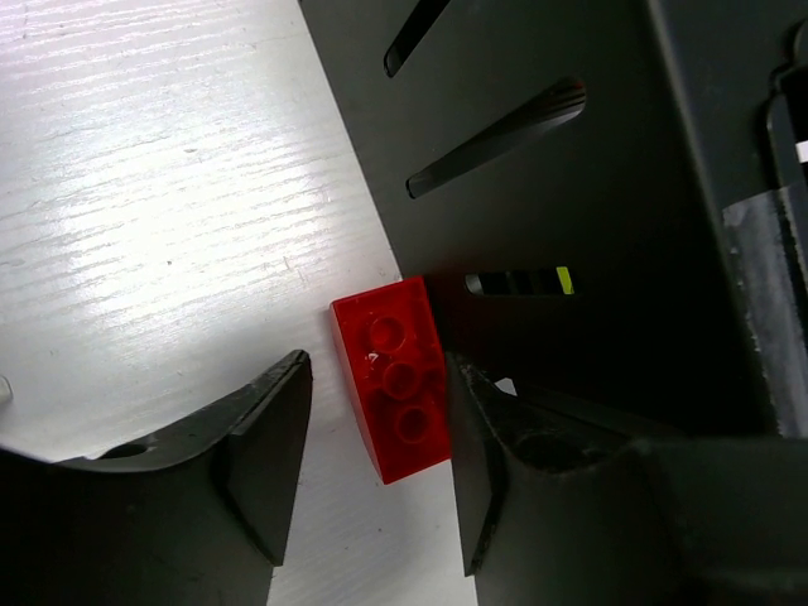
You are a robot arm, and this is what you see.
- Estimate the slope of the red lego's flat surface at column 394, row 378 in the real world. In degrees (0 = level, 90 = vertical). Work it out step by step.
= Normal (right, down, forward): x=0.29, y=0.04, z=-0.96
Up: x=0.33, y=0.01, z=-0.94
Result: 3 deg.
